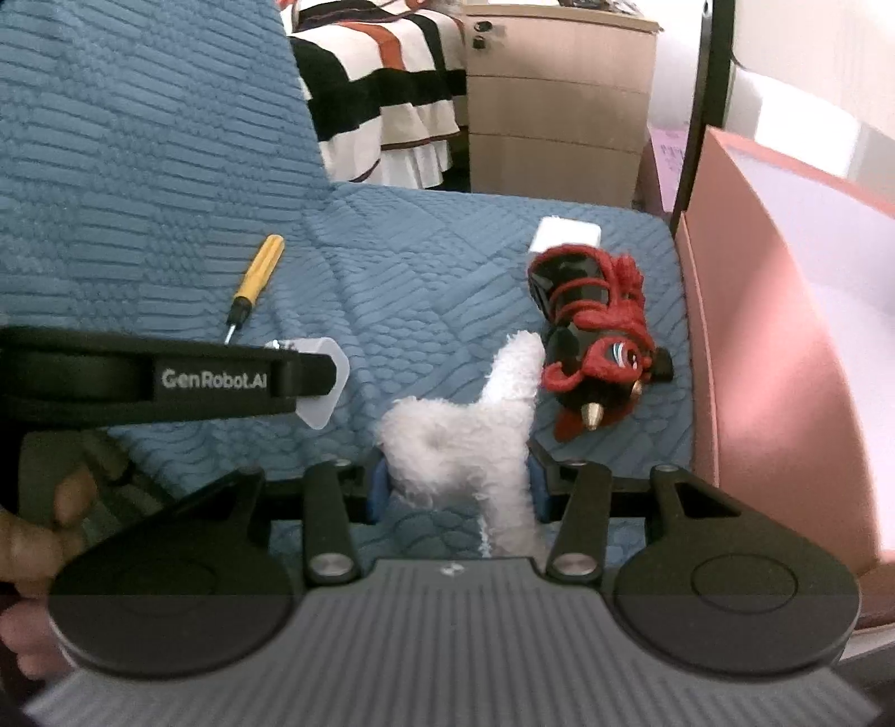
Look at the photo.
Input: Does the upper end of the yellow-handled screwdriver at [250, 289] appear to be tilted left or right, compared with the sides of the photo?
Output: Right
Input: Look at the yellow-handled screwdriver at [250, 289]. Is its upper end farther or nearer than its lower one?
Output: Farther
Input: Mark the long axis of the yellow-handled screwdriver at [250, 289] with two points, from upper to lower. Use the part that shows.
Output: [279, 235] and [224, 344]
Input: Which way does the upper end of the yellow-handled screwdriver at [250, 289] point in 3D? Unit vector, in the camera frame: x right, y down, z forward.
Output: [0.04, -0.79, 0.61]
